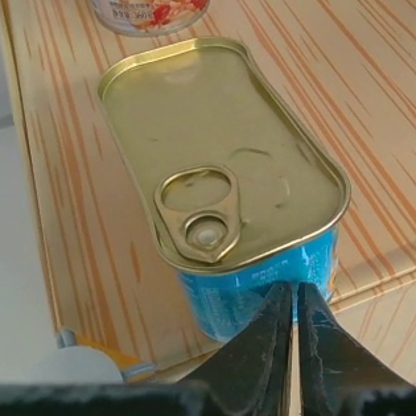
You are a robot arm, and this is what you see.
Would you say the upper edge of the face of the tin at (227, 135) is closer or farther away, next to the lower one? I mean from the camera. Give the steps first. Normal (right, down, forward): [-0.16, -0.63, -0.76]
Result: farther away
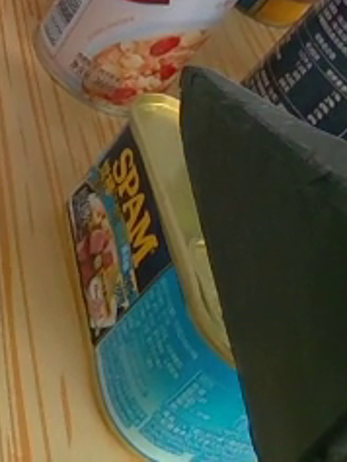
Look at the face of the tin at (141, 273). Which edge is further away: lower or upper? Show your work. Normal (right, down, forward): [-0.79, -0.22, -0.57]
Result: upper
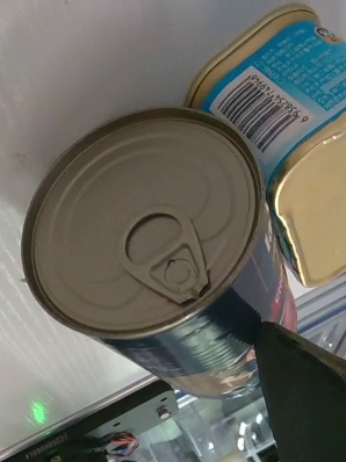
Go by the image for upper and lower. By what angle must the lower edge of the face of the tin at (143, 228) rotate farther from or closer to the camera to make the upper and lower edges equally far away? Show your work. Normal (right, down, forward): [-0.30, -0.46, -0.84]
Result: turn it farther from the camera by 30 deg
